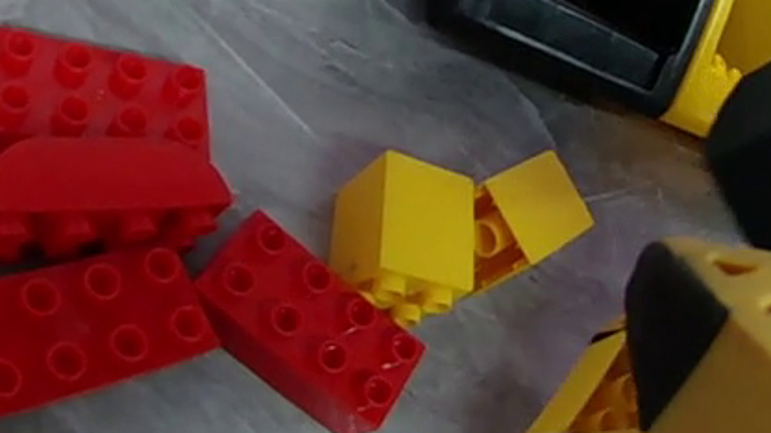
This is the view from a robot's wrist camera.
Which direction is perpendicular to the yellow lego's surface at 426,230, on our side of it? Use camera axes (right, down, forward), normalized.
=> x=0.53, y=-0.37, z=-0.77
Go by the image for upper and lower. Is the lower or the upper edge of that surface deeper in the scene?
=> upper
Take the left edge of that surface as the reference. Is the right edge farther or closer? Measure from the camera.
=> farther
